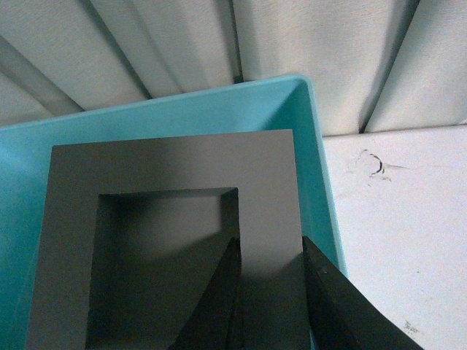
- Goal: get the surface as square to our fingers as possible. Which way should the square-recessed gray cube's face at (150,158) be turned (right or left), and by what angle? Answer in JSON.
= {"turn": "right", "degrees": 5}
